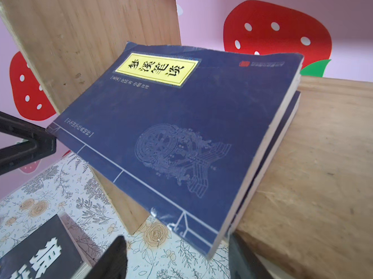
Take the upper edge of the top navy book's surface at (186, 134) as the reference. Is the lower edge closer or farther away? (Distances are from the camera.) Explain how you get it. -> Normal (right, down, forward): (-0.29, -0.58, -0.76)
Result: closer
